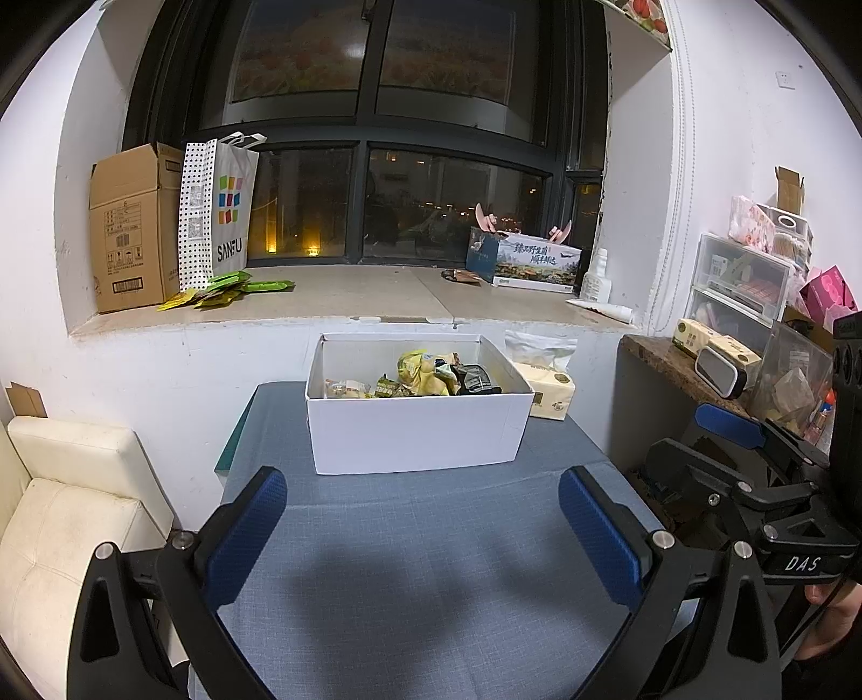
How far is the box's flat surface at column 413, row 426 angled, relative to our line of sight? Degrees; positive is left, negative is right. -13
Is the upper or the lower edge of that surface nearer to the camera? Upper
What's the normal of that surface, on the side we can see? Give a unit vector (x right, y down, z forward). [0.21, 0.43, -0.88]
